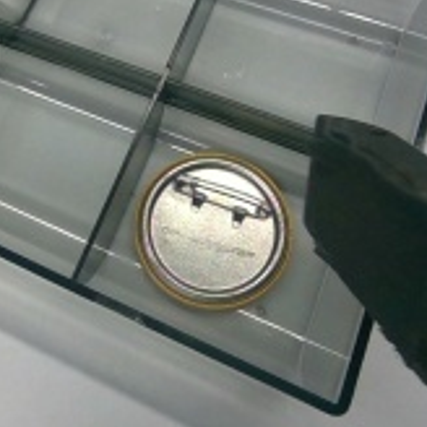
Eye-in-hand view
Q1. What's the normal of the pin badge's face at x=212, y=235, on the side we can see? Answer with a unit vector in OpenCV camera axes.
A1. x=0.07, y=-0.22, z=-0.97

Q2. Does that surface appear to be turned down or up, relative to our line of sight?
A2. up

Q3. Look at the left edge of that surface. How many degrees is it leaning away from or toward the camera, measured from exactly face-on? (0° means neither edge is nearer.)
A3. toward the camera by 4°

